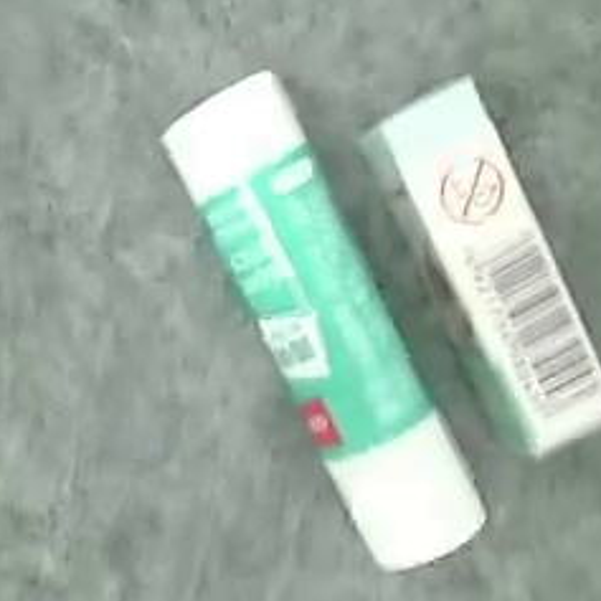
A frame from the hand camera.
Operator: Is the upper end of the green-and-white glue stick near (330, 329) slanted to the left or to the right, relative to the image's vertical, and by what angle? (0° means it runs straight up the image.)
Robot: 26° left
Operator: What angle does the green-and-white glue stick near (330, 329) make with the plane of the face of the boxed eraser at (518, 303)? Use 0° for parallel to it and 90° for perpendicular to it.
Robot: 2°
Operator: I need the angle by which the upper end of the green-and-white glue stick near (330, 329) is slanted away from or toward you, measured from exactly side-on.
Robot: 5° toward
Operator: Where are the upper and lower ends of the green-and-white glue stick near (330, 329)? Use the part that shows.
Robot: (214, 95) and (443, 556)
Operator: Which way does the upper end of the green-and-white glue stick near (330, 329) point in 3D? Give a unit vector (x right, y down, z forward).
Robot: x=-0.46, y=-0.89, z=-0.05
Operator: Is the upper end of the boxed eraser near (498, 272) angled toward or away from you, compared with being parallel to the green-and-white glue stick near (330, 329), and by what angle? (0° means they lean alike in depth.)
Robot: 1° toward
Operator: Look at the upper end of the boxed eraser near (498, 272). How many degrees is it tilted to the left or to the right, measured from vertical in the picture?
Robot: 25° left
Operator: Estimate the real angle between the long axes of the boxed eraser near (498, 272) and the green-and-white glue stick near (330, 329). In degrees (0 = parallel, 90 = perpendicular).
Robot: 1°
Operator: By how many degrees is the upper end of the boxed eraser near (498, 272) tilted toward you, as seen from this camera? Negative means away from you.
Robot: 7
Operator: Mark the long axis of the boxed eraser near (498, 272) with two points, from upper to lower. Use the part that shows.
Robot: (417, 99) and (578, 442)
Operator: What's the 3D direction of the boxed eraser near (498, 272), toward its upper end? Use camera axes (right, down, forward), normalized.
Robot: x=-0.46, y=-0.89, z=-0.07
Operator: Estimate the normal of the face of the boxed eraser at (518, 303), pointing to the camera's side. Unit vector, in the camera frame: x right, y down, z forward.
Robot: x=0.20, y=-0.01, z=-0.98
